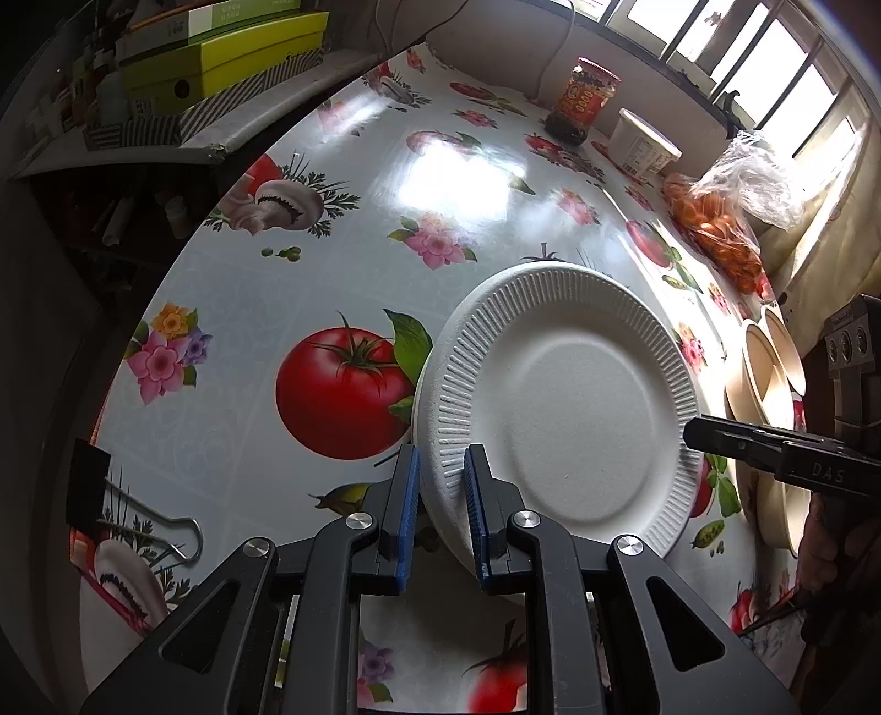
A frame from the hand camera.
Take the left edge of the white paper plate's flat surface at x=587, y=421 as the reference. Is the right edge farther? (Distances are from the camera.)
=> yes
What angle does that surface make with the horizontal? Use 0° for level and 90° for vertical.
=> 8 deg
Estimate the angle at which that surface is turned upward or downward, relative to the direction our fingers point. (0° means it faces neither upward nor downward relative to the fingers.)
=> upward by 32 deg
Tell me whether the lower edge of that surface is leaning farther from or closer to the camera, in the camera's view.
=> closer to the camera
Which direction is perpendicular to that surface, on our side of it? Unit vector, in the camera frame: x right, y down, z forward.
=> (0.22, -0.32, -0.92)
